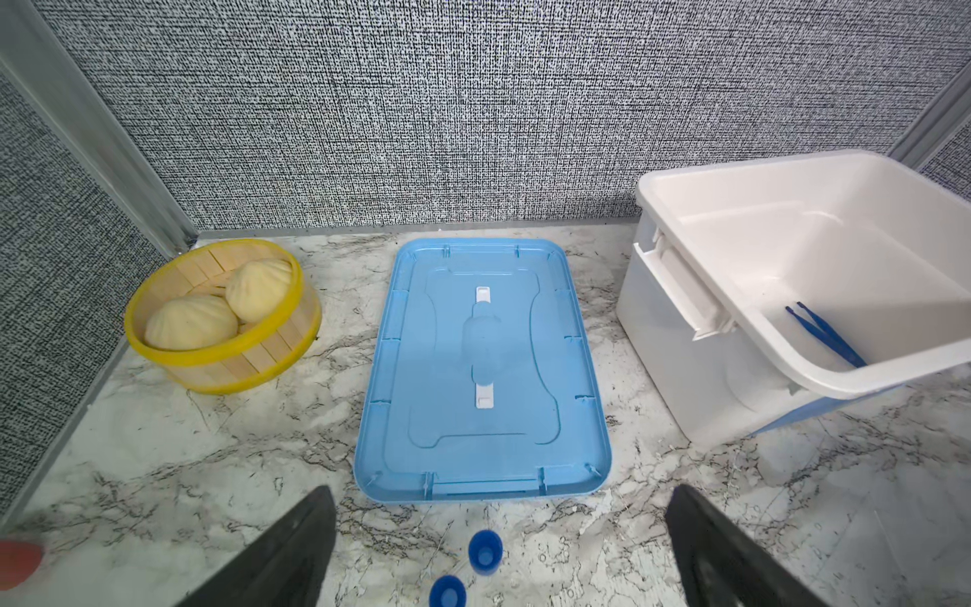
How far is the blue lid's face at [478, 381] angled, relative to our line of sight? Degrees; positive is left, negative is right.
0

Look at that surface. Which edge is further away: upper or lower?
the upper edge

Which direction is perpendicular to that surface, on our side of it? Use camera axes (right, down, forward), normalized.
x=0.02, y=-0.65, z=-0.76

